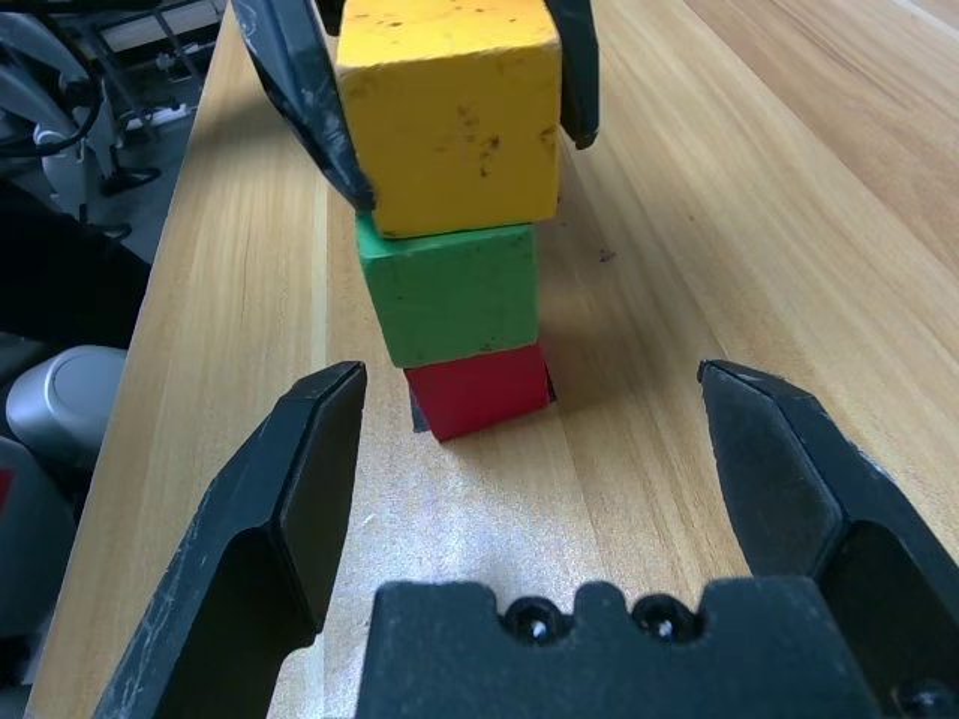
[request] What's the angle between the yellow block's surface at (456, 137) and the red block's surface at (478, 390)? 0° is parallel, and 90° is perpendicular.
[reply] 9 degrees
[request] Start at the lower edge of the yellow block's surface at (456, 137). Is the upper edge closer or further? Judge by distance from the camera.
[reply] Closer
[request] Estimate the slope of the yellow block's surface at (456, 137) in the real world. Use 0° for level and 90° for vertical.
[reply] 90 degrees
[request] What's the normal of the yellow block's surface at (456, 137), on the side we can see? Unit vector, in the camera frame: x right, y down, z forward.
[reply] (0.11, 0.77, -0.63)
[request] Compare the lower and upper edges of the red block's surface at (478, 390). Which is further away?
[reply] The lower edge
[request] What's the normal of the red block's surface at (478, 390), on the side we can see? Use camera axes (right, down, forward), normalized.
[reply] (0.26, 0.72, -0.64)
